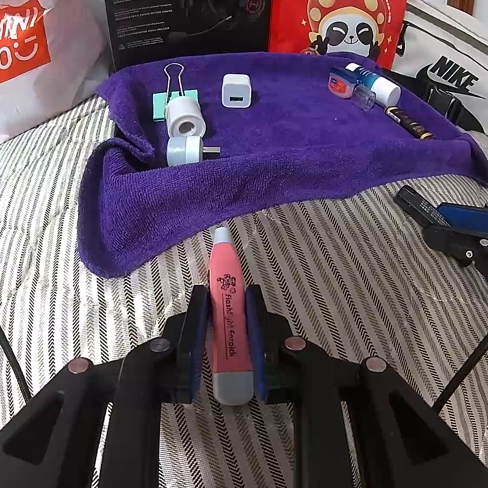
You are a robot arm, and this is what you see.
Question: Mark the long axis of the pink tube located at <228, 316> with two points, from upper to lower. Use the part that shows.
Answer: <223, 226> and <233, 405>

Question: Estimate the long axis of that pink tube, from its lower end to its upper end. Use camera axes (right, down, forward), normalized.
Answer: [-0.09, -0.87, 0.49]

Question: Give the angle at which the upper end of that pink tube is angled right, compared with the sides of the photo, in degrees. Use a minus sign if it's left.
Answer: -3

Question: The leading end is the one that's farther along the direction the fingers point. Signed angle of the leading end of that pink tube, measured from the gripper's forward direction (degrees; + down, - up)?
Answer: -41

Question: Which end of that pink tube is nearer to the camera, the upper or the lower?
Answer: The lower end

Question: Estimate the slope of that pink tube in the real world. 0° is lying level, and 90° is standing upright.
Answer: 4 deg

